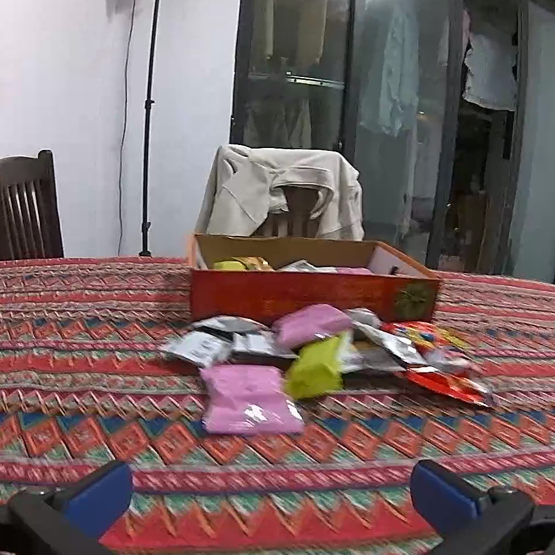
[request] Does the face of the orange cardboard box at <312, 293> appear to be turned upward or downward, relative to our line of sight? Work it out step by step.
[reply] Normal (right, down, forward): (0.18, 0.32, -0.93)
Result: Downward.
